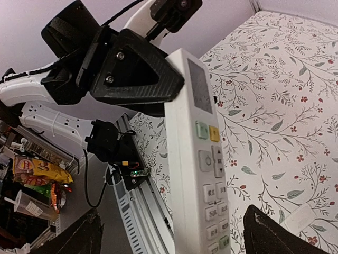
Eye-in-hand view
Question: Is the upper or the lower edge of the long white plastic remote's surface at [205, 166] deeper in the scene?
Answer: The upper edge.

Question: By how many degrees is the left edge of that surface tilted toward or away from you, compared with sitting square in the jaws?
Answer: 40° toward me.

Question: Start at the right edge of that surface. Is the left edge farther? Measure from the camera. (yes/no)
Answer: No.

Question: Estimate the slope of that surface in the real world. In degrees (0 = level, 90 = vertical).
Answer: 74°.

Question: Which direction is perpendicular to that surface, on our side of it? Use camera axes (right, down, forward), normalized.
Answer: x=0.62, y=-0.28, z=-0.73

